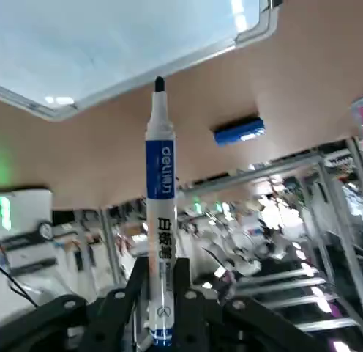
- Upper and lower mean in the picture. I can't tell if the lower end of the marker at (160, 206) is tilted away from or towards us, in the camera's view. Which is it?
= Away
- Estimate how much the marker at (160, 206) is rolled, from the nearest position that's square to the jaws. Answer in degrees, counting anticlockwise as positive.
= 0
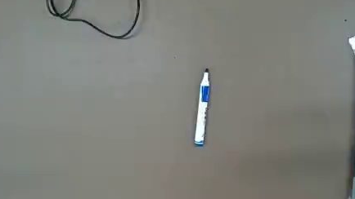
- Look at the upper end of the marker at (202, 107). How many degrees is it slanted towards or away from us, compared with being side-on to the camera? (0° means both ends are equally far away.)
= 1° towards
